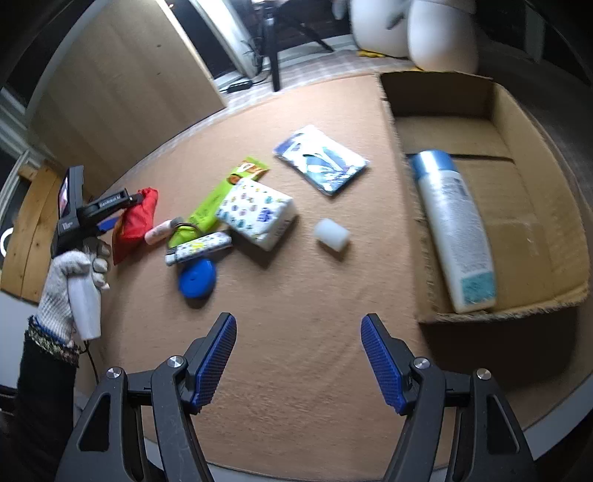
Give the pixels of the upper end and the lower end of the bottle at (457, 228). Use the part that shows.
(425, 149) and (476, 311)

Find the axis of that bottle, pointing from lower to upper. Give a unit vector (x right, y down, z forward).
x=0.02, y=-0.89, z=0.46

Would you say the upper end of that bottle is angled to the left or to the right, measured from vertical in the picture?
left

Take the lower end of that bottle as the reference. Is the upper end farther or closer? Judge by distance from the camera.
farther

